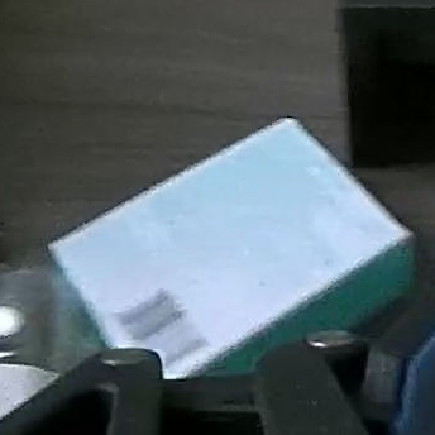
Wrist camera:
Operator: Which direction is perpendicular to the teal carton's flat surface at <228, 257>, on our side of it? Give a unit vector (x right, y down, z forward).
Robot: [-0.15, -0.64, -0.75]
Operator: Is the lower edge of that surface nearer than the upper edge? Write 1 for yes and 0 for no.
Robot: 1
